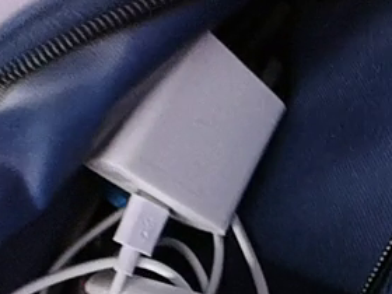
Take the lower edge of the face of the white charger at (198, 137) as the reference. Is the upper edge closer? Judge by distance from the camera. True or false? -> True
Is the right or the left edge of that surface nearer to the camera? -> The left edge
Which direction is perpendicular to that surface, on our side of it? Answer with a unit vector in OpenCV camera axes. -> [0.53, 0.15, -0.83]
